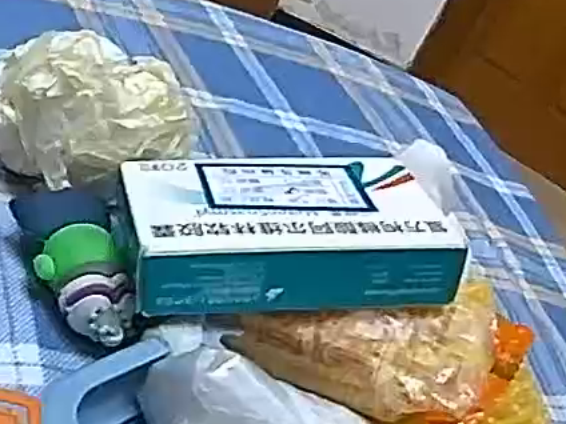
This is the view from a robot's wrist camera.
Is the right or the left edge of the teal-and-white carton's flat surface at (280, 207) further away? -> the right edge
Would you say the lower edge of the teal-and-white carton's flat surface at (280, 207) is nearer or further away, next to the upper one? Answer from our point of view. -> nearer
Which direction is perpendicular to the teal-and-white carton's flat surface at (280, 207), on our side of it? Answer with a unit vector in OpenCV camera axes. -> [0.12, -0.88, -0.47]
